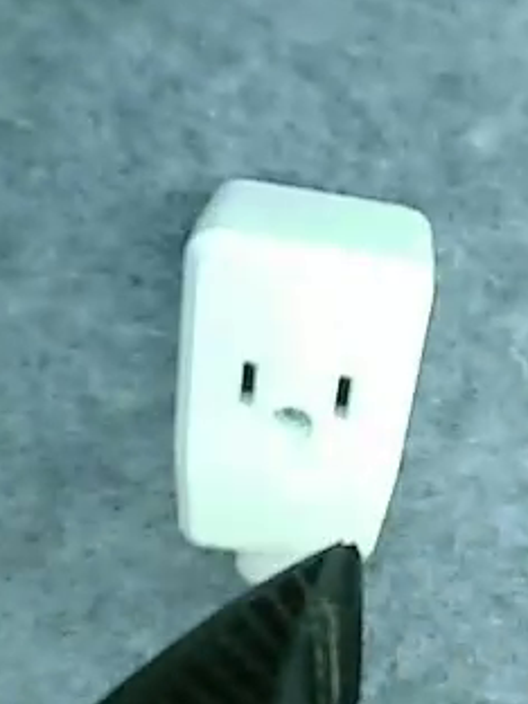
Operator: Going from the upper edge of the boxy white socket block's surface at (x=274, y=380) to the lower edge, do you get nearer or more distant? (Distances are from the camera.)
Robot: more distant
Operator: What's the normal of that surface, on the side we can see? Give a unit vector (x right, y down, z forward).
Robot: (-0.17, 0.50, -0.85)
